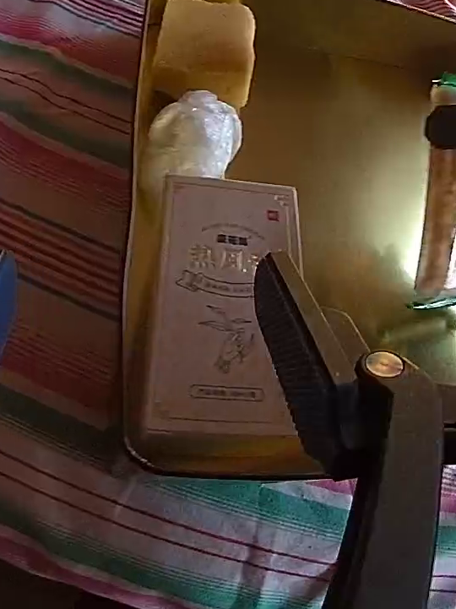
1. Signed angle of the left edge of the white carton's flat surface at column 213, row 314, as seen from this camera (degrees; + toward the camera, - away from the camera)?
14
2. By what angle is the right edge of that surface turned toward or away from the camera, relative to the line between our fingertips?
Away by 4°.
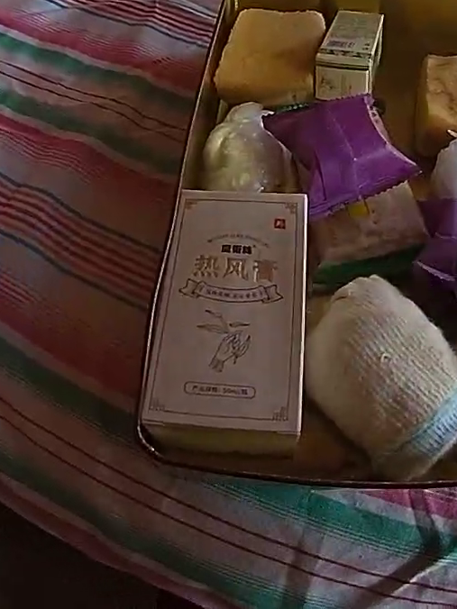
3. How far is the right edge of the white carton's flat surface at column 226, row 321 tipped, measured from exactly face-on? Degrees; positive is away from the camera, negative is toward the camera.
-3
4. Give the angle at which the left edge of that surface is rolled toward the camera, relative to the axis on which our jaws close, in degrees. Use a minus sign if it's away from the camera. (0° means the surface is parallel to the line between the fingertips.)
-4
